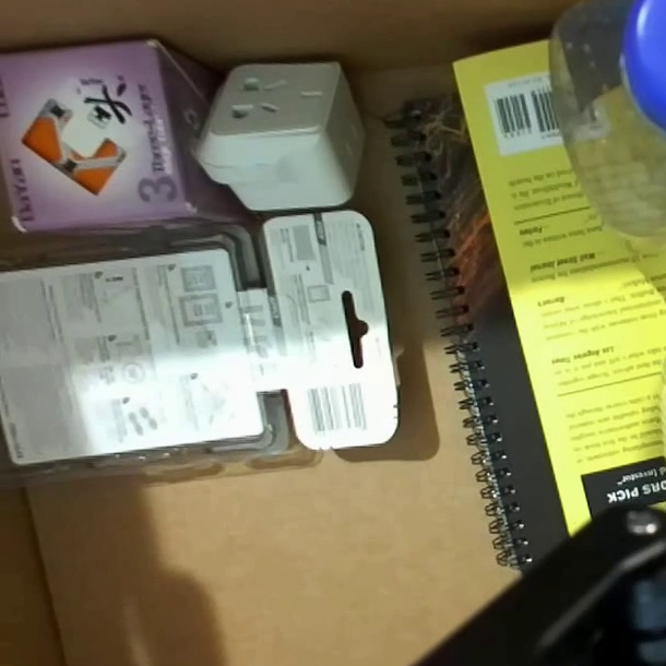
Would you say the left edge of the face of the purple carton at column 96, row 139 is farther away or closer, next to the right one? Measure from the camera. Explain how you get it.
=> Normal (right, down, forward): [-0.34, 0.09, -0.93]
Result: farther away
